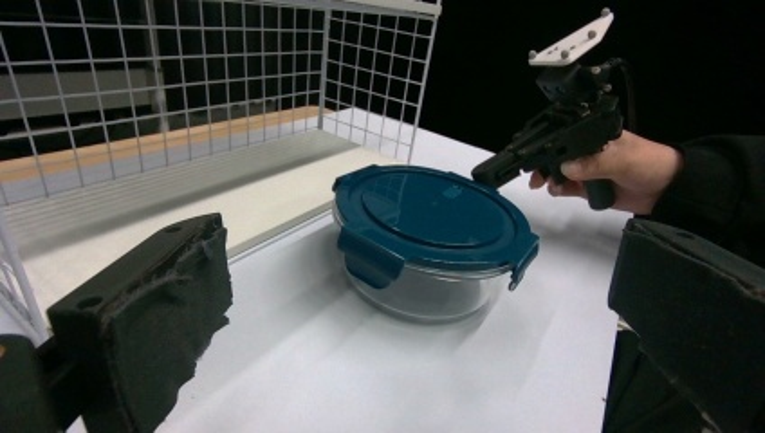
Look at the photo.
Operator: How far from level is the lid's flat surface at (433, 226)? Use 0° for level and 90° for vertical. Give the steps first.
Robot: Normal (right, down, forward): (0.18, -0.85, -0.50)
Up: (0.16, -0.86, -0.49)
Result: 1°
